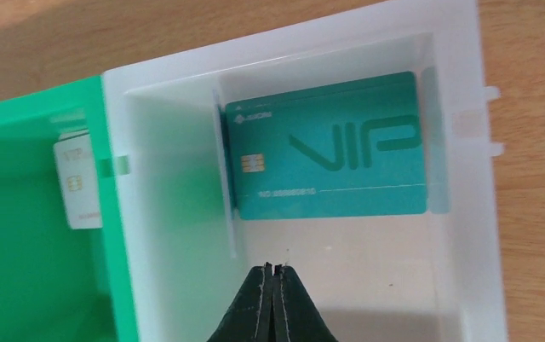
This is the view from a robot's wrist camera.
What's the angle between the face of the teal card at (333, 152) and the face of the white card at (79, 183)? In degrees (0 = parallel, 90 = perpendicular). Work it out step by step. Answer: Normal (right, down, forward): [-0.35, 0.12, -0.93]
Other normal: [-0.33, 0.12, -0.94]
Result: 1 degree.
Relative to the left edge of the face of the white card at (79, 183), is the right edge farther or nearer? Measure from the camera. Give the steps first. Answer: Normal (right, down, forward): [-0.33, 0.12, -0.94]
Result: Nearer.
